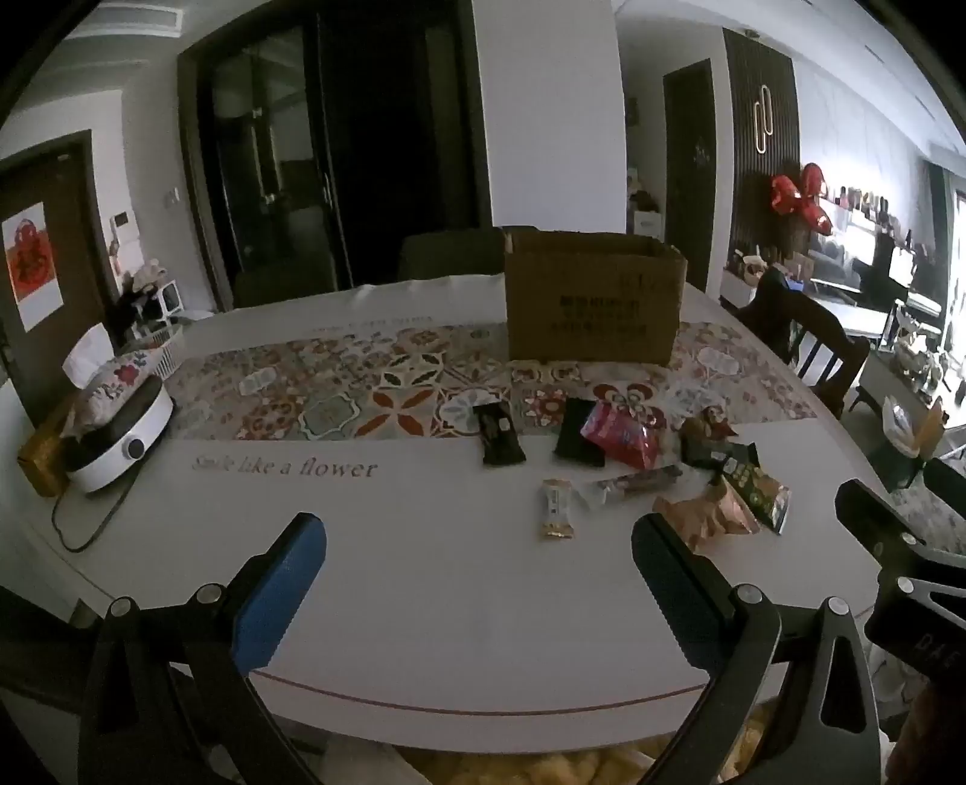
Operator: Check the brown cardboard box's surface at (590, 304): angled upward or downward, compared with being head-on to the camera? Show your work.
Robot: Normal (right, down, forward): (-0.14, 0.59, -0.80)
Result: Down
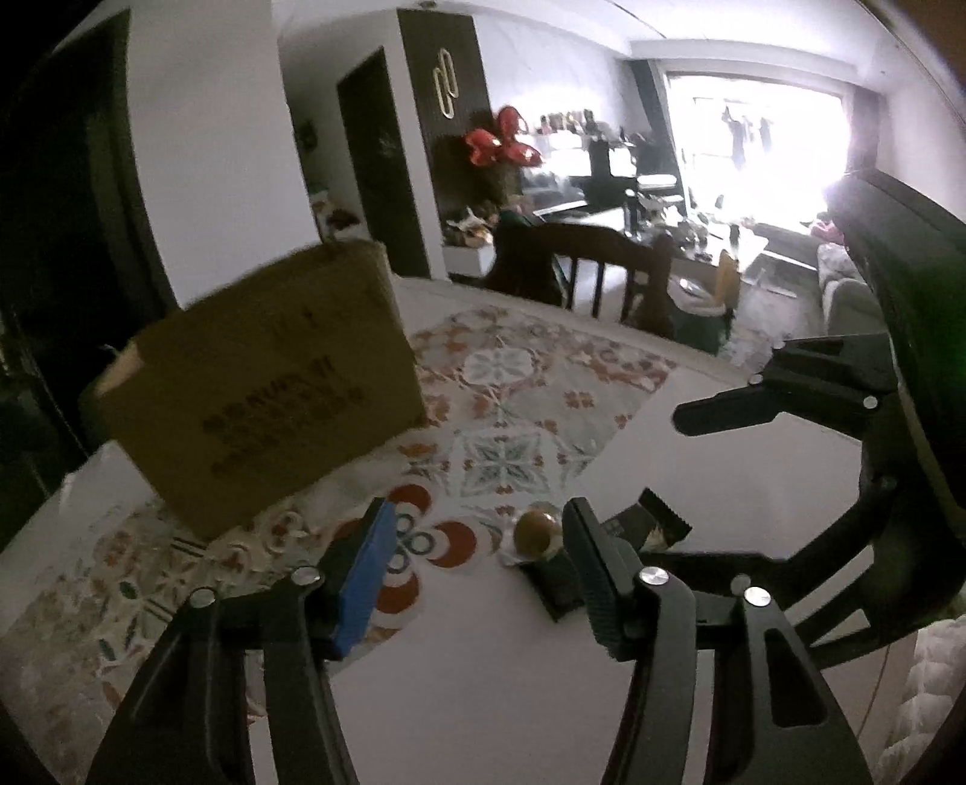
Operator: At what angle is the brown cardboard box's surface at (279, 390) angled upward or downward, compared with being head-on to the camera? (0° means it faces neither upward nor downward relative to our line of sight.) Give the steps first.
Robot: Normal (right, down, forward): (0.59, 0.42, -0.69)
Result: Down by 24°
